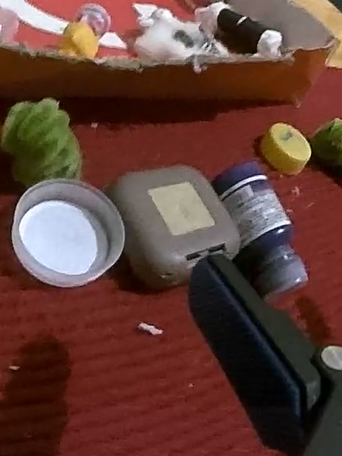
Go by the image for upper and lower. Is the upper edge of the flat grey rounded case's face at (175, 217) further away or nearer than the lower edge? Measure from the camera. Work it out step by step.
Normal (right, down, forward): [0.41, -0.55, -0.72]
Result: further away
